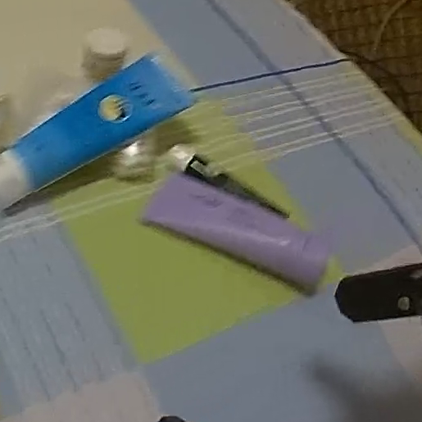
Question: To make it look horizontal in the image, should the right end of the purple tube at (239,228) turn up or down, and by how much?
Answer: turn it 27 deg up

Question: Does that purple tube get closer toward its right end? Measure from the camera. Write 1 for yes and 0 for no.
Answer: 1

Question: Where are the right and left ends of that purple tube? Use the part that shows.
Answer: (324,272) and (154,187)

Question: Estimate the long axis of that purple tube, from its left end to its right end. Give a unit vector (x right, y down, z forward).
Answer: (0.87, 0.41, -0.27)

